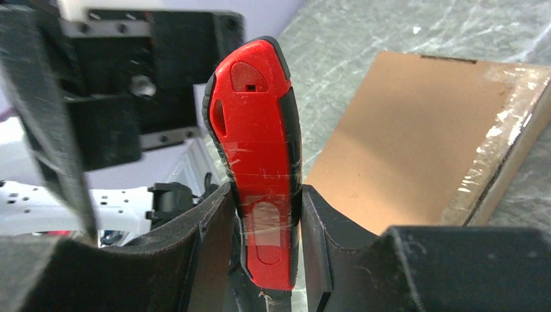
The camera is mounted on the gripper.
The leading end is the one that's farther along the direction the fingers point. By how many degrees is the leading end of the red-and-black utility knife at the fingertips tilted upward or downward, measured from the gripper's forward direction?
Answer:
Up by 70°
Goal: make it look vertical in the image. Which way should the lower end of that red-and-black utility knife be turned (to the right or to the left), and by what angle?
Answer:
Turn it left by 8°
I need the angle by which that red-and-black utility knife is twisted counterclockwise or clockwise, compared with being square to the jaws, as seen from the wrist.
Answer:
CCW by 5°
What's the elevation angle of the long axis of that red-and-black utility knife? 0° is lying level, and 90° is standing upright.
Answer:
43°
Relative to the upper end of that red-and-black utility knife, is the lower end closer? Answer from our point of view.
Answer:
Nope
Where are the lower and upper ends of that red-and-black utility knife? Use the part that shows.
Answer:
(279, 292) and (244, 38)
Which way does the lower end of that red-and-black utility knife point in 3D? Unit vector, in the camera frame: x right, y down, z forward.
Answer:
(0.10, 0.87, 0.49)
